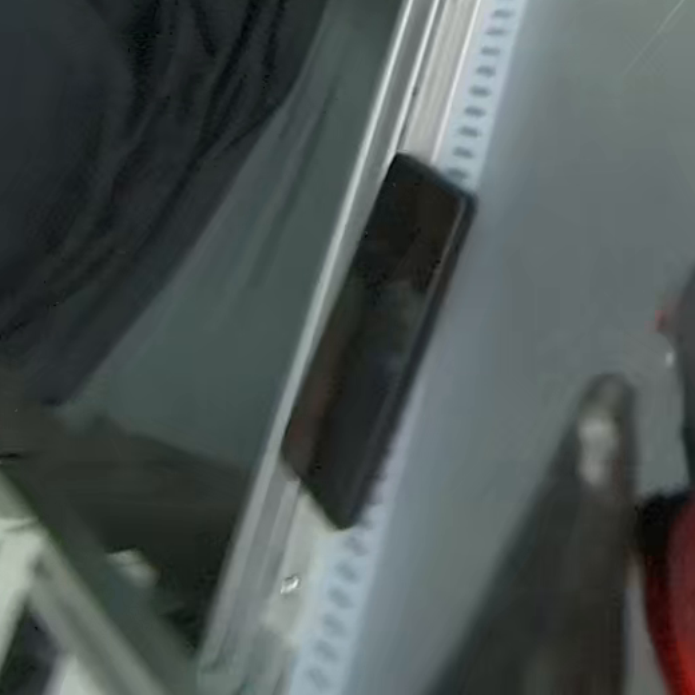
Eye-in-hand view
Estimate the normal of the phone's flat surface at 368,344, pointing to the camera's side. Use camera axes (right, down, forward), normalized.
x=-0.82, y=-0.10, z=-0.57
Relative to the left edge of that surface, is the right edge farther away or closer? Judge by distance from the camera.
Closer.
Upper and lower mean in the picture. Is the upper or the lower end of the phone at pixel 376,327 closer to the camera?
Upper.
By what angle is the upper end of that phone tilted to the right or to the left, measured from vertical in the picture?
Right by 21°.
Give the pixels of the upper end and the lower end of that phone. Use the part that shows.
438,165 and 305,518
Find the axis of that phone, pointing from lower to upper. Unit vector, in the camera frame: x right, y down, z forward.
x=0.31, y=-0.90, z=-0.30
